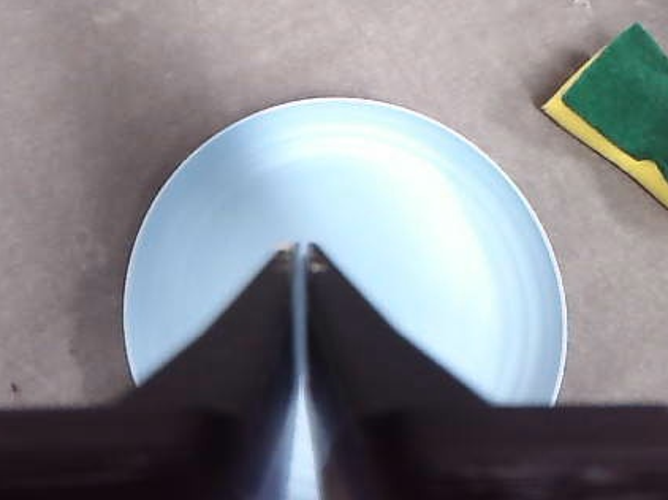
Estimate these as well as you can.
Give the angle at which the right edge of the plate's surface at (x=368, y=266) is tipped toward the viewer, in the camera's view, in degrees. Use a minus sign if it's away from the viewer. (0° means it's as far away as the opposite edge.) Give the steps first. Normal (right, down, forward): x=0.08, y=-0.26, z=-0.96
Result: -8
